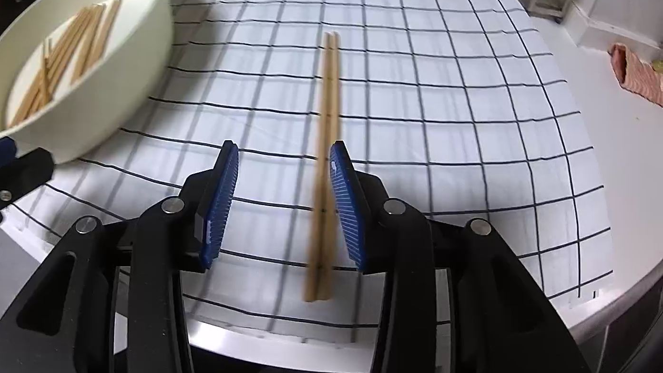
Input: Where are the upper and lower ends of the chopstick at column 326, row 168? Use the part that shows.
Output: column 329, row 33 and column 315, row 302
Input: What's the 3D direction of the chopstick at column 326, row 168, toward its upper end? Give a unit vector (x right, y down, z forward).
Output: (0.03, -0.93, 0.37)
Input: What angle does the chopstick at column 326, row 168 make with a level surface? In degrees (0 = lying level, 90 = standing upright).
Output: 0°
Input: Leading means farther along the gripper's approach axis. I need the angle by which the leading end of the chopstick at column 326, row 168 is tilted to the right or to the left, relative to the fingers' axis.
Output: to the right by 8°
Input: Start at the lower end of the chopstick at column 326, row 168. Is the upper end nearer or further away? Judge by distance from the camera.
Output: further away
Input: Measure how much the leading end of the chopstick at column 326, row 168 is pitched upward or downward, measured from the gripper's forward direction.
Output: upward by 34°
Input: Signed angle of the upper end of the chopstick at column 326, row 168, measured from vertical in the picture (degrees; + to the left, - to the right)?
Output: -3
